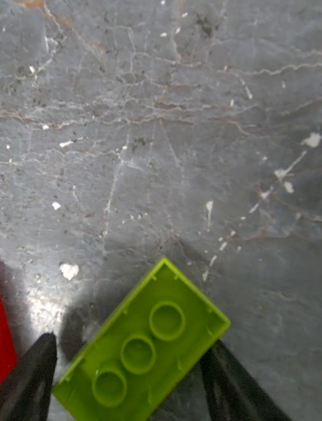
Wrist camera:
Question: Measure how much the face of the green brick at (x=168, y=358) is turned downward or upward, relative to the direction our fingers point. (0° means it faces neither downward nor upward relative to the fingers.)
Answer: Upward by 33°

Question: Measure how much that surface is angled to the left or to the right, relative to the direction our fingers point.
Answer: To the left by 10°

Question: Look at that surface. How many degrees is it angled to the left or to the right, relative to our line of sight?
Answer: To the right by 1°

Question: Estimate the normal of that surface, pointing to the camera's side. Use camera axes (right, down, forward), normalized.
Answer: x=0.00, y=-0.11, z=-0.99

